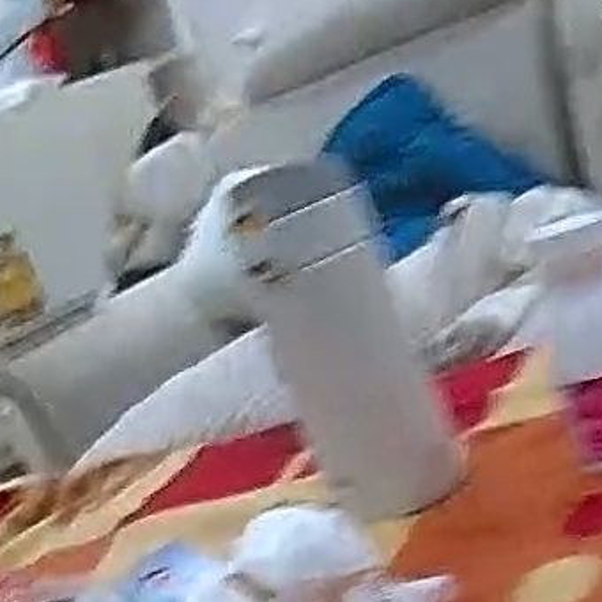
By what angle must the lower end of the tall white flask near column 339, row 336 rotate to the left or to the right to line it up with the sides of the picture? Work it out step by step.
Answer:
Ends: lower column 406, row 517; upper column 277, row 155
Result: Turn it 20 degrees left.
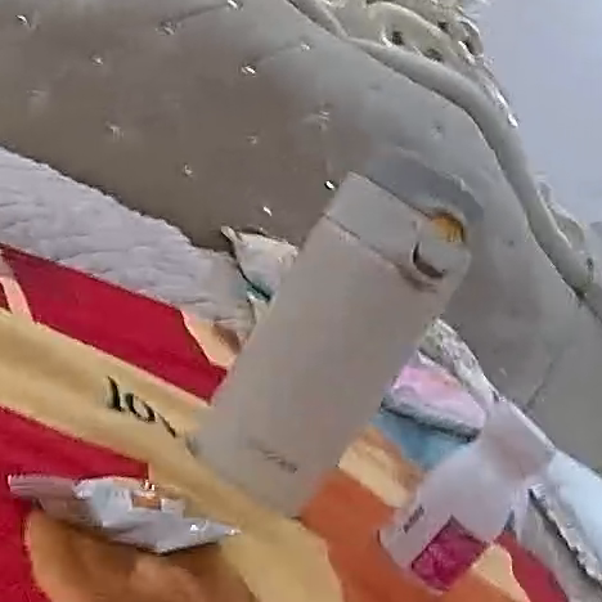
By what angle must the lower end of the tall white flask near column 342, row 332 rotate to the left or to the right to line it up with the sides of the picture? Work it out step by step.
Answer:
Ends: lower column 236, row 489; upper column 440, row 175
Result: Turn it 33 degrees right.
